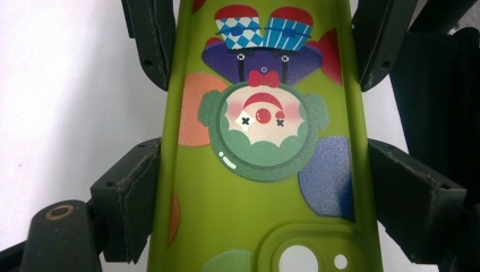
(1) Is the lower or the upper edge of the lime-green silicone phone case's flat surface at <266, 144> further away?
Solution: Upper
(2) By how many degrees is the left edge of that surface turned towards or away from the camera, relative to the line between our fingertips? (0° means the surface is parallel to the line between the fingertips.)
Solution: 1° towards
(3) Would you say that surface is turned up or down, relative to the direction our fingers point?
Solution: Up
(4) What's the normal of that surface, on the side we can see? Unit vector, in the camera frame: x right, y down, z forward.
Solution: (0.02, -0.28, -0.96)
